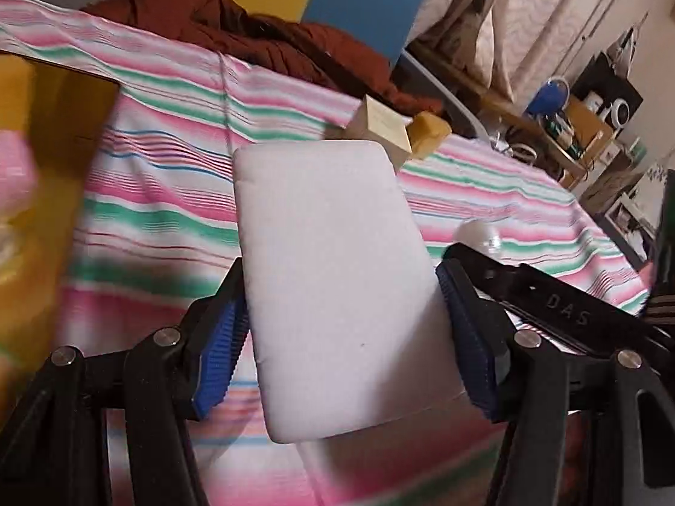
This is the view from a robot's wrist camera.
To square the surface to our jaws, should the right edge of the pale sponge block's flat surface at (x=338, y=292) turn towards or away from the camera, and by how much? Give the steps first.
Normal (right, down, forward): x=0.15, y=-0.43, z=-0.89
Line between the fingertips: x=1.00, y=0.01, z=-0.01
Result: Turn it 9° towards the camera
